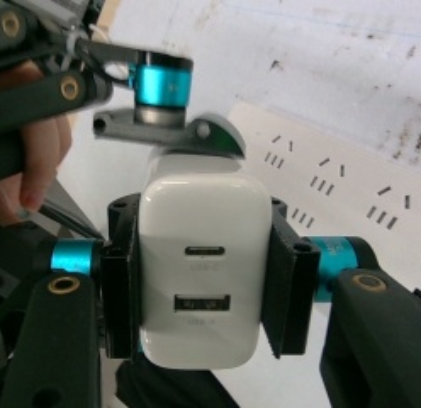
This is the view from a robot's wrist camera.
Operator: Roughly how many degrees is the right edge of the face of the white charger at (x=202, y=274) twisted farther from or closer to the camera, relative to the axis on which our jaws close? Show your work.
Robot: Normal (right, down, forward): x=0.13, y=0.28, z=-0.95
Line between the fingertips: x=0.99, y=0.01, z=0.15
Result: closer to the camera by 1°
